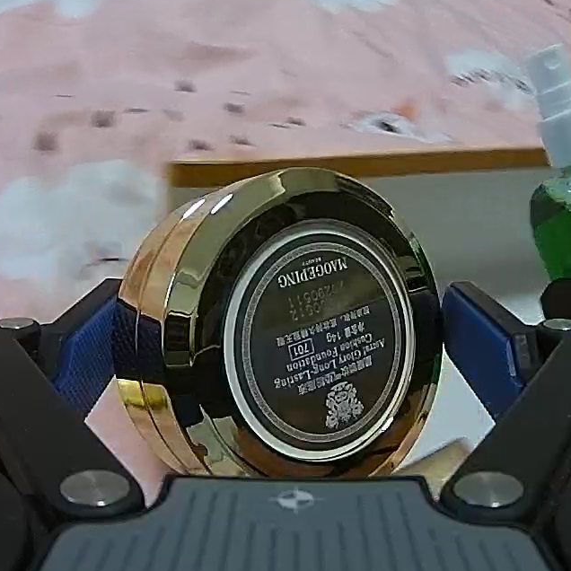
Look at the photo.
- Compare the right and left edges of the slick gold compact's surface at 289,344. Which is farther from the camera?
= the right edge
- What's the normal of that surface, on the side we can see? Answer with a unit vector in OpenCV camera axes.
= [0.46, -0.05, -0.88]
